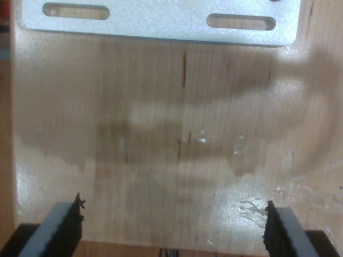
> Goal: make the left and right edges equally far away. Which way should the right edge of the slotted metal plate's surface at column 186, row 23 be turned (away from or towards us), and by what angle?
0°
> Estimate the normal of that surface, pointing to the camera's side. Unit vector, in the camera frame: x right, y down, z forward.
[-0.05, 0.22, -0.97]
